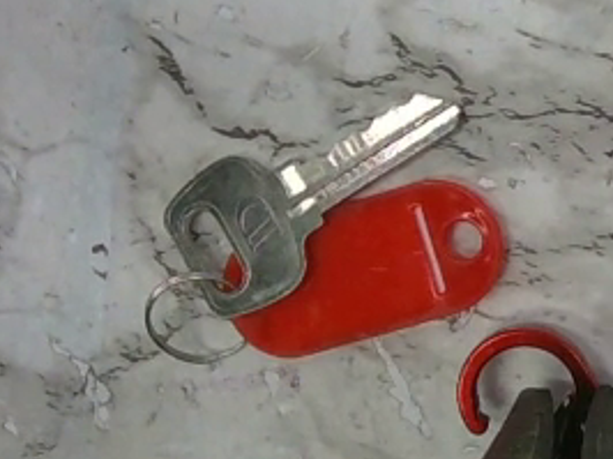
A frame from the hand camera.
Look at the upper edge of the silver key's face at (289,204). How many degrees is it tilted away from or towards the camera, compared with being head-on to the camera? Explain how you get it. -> Normal (right, down, forward): [-0.42, 0.02, -0.91]
Result: 0°
